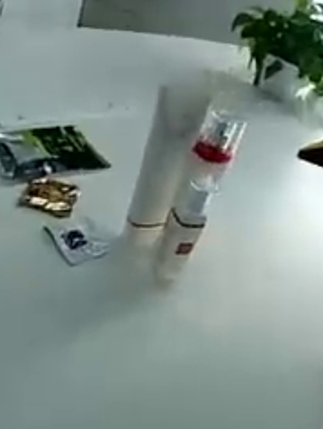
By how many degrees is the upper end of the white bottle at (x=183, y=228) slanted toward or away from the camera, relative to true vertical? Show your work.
Ends: upper (x=204, y=175); lower (x=161, y=280)
Axis, lower to upper (right, down, forward): (0.29, -0.80, -0.53)
Up: (0.29, -0.75, -0.59)
Result: 4 degrees away

